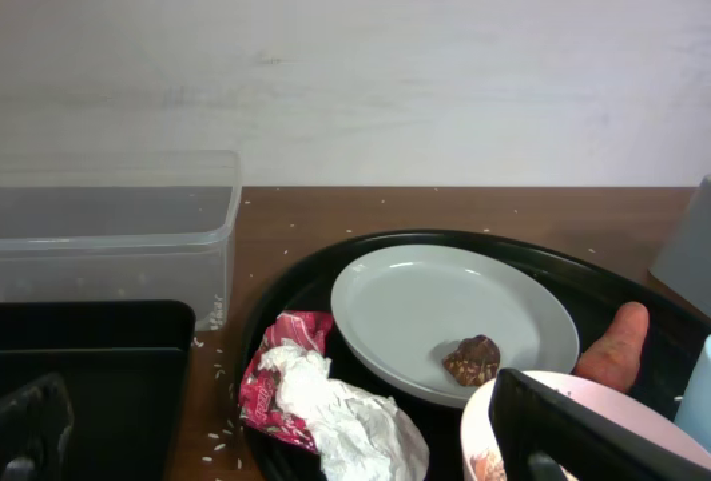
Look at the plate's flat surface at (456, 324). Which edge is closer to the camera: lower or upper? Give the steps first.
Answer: Normal (right, down, forward): [0.07, -0.86, -0.51]
Result: the lower edge
